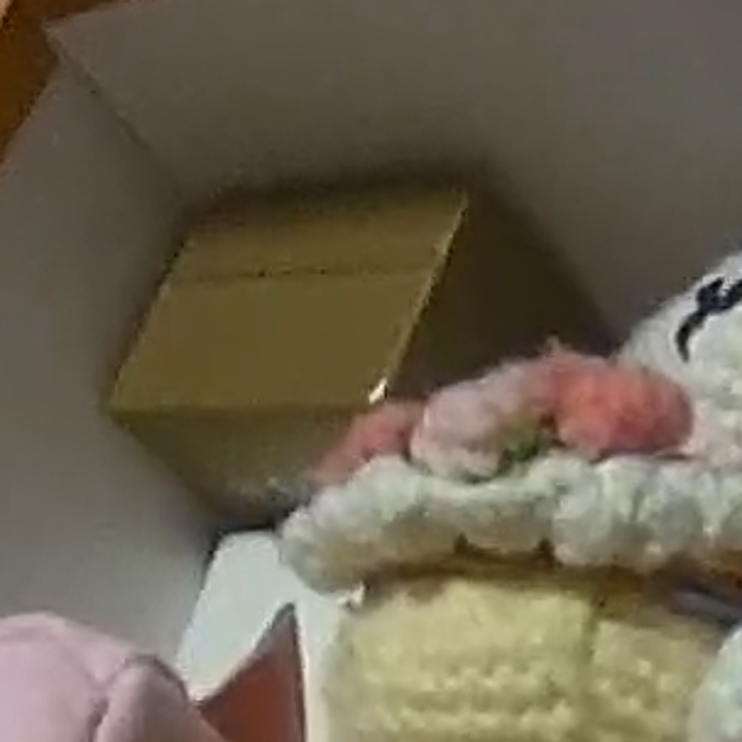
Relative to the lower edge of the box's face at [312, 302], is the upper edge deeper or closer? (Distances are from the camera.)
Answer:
Deeper
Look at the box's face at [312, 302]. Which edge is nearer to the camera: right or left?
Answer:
The right edge
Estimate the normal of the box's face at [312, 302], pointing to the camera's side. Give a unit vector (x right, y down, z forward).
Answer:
x=-0.51, y=-0.54, z=-0.67
